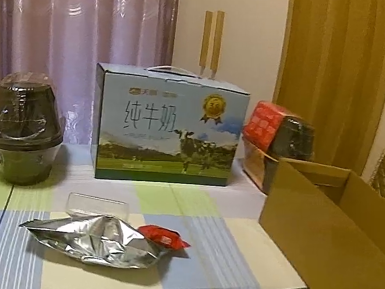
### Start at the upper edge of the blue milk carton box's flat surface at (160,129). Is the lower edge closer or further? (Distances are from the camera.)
Further.

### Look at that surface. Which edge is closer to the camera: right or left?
The left edge.

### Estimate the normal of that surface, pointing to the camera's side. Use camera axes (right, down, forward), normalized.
x=0.35, y=0.37, z=-0.86

